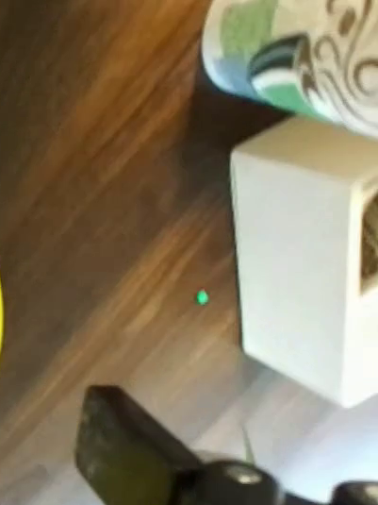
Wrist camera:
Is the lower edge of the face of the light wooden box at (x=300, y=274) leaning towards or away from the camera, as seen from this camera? Away from the camera.
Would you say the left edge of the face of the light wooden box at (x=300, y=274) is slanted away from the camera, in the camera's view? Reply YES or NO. YES
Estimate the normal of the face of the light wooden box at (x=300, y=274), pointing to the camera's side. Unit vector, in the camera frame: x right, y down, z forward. x=-0.75, y=0.47, z=-0.46
